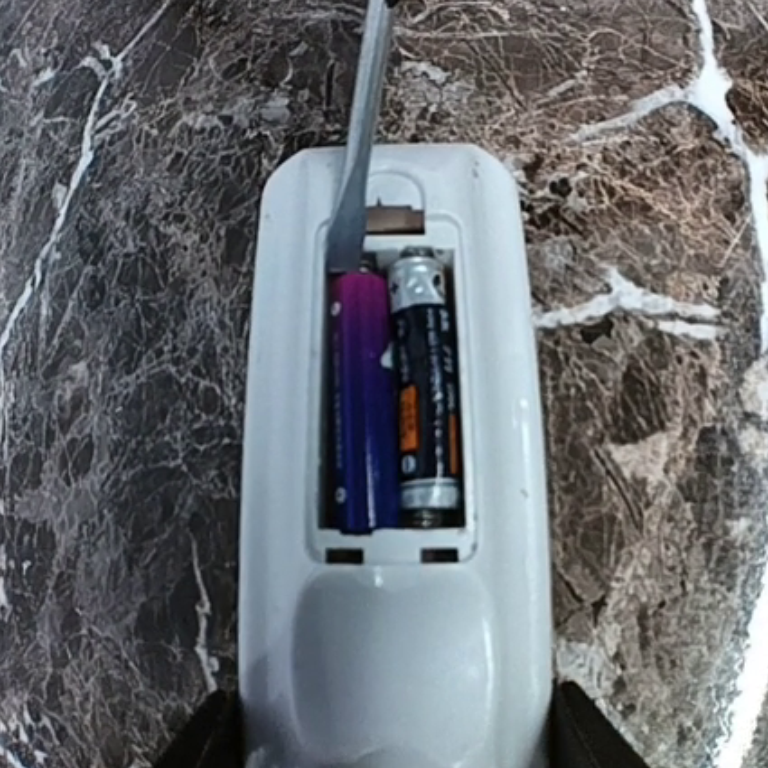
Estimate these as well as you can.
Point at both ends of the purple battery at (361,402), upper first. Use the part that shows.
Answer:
(356,273) and (367,532)
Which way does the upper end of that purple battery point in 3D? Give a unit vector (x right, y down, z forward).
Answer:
x=-0.05, y=-0.96, z=0.29
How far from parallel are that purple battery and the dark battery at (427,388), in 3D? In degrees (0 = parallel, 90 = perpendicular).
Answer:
1 deg
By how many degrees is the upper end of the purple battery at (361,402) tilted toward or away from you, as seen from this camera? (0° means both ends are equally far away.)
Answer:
Away from me by 16 deg
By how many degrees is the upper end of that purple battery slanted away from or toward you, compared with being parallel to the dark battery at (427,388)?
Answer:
0 deg
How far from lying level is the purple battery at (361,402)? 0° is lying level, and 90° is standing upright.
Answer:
7 deg
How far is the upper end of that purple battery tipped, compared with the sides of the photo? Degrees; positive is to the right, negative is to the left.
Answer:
-3
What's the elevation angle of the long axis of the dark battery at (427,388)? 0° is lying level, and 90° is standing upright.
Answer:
8 deg
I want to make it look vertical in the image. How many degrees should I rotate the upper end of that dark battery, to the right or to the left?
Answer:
Turn it to the right by 3 deg
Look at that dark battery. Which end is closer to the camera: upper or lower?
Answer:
The lower end
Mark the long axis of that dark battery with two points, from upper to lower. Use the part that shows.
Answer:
(420,249) and (433,527)
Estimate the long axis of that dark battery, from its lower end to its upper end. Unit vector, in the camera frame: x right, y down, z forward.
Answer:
x=-0.03, y=-0.96, z=0.29
